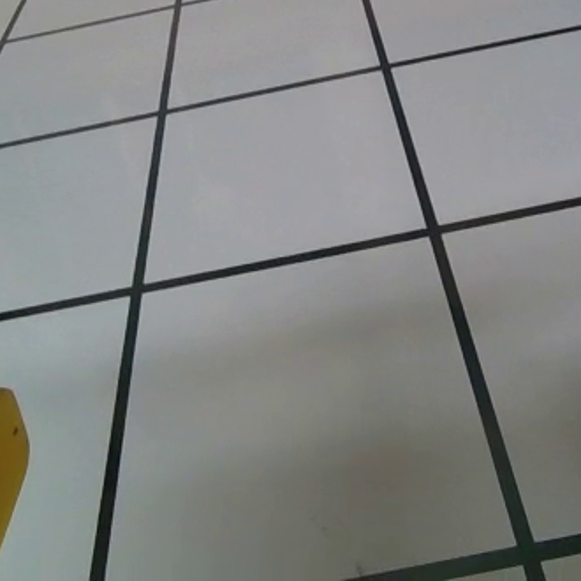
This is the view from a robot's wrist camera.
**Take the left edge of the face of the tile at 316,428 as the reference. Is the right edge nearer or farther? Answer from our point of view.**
Nearer

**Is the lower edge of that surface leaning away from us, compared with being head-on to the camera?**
No

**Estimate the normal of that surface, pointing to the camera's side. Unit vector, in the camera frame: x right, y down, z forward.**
(-0.22, -0.62, -0.76)

